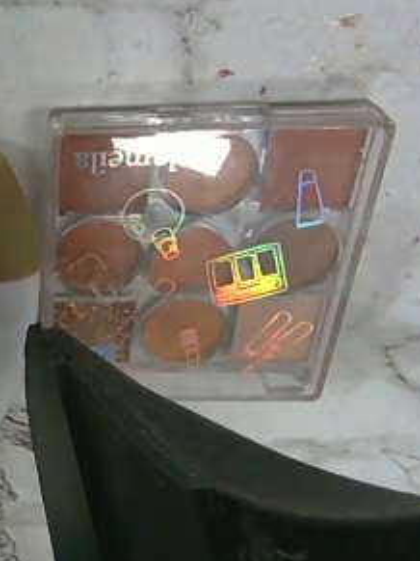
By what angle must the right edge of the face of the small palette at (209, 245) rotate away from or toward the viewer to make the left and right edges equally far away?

turn it toward the viewer by 14 deg

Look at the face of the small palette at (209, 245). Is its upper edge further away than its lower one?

no

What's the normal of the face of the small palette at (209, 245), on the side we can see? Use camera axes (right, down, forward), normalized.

(0.20, 0.51, -0.84)

